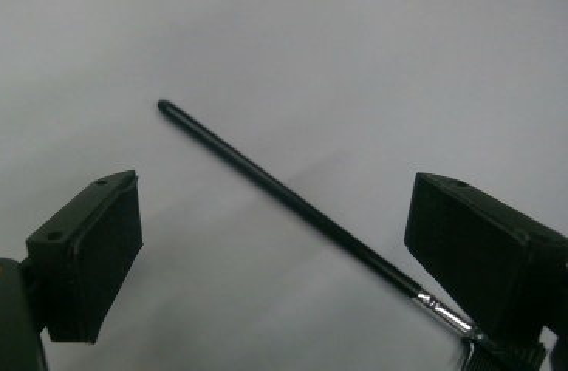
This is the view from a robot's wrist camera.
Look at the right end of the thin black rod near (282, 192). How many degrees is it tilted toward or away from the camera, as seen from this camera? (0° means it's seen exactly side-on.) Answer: Away by 2 degrees.
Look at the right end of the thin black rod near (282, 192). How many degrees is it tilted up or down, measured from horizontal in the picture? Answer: Down by 36 degrees.
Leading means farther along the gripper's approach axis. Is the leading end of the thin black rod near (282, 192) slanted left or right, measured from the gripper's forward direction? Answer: Left.
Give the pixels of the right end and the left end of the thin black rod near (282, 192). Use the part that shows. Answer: (419, 293) and (158, 102)
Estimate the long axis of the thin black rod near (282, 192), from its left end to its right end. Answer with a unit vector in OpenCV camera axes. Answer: x=0.80, y=0.59, z=0.01
